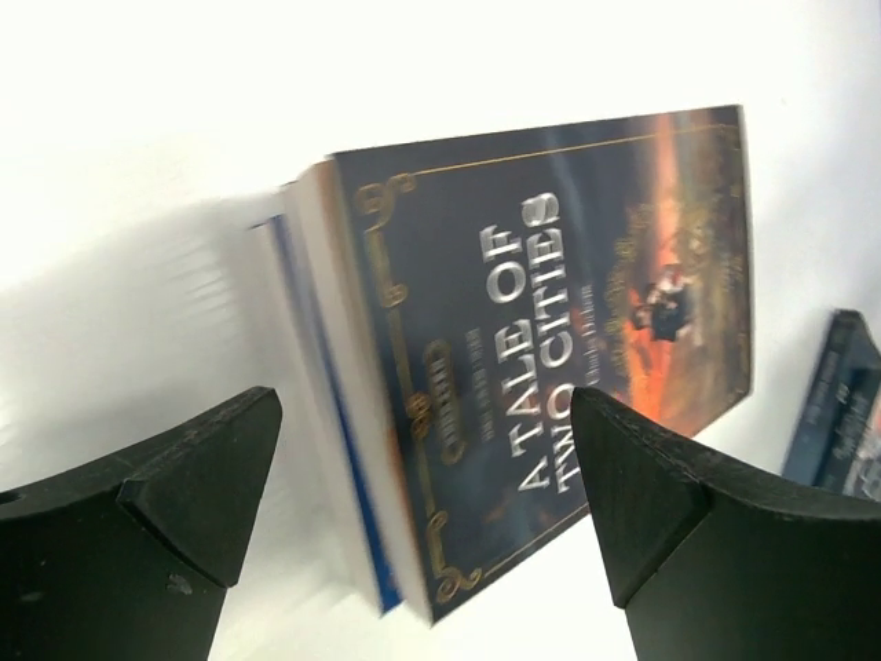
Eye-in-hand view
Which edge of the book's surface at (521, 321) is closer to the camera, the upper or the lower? The upper edge
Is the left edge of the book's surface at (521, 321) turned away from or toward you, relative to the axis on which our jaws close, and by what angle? Toward me by 36 degrees
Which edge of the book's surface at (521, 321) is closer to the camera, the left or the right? The left edge
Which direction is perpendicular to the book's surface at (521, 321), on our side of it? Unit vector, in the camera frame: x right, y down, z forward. x=0.58, y=0.13, z=-0.81
